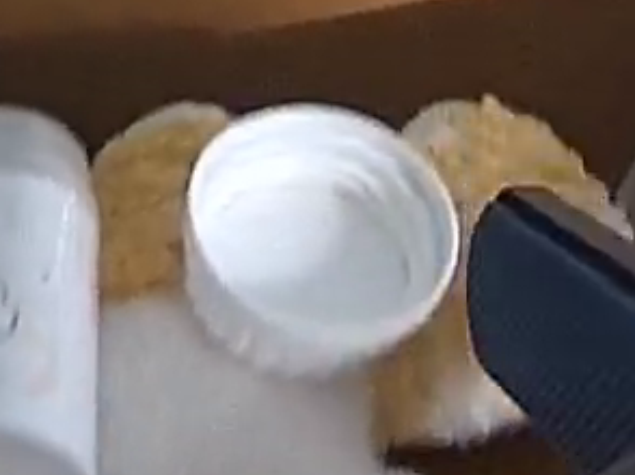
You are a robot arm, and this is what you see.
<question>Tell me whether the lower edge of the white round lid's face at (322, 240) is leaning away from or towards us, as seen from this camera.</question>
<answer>towards</answer>
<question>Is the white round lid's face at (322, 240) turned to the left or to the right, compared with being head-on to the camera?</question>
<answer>right</answer>
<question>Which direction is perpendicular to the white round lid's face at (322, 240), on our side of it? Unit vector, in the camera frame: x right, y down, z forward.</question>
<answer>(0.23, -0.51, -0.83)</answer>
